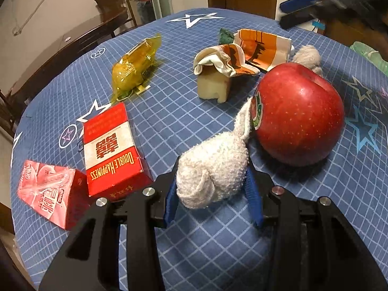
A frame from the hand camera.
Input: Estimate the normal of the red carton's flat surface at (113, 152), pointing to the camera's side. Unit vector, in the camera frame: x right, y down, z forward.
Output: [-0.14, -0.52, -0.85]
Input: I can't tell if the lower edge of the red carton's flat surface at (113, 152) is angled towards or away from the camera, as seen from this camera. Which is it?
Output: towards
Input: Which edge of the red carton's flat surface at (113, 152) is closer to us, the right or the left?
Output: right
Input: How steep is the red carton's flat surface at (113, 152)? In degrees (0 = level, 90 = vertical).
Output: 2°
